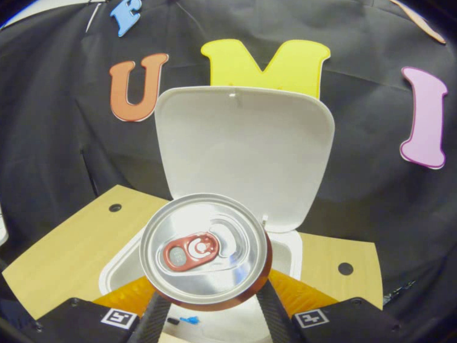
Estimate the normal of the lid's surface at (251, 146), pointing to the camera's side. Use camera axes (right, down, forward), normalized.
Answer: [-0.31, 0.49, -0.82]
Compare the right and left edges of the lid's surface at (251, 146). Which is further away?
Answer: The left edge
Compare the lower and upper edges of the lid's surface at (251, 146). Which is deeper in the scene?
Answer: The lower edge
